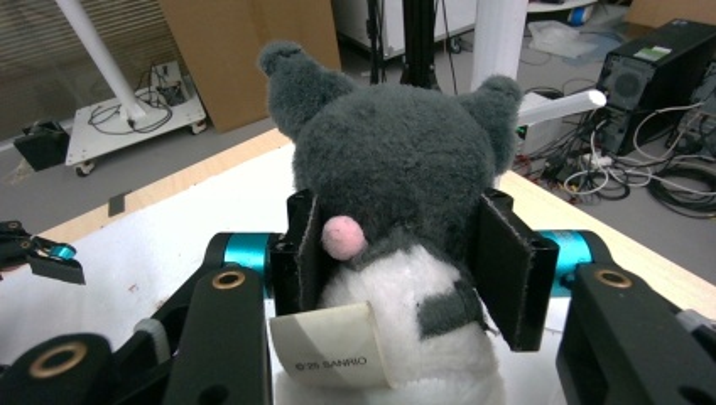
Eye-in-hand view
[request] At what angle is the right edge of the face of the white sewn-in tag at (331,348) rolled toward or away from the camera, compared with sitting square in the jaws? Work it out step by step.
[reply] Normal (right, down, forward): x=-0.22, y=0.25, z=-0.94
Line between the fingertips: x=1.00, y=0.01, z=0.01
Result: 13° toward
